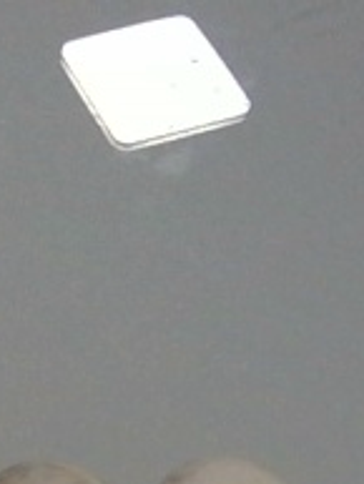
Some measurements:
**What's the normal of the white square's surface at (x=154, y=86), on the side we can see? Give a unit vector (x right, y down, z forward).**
[0.20, -0.72, -0.67]

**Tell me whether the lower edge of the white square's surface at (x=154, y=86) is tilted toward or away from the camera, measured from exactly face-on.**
toward the camera

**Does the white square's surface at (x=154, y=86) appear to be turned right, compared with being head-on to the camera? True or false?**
true

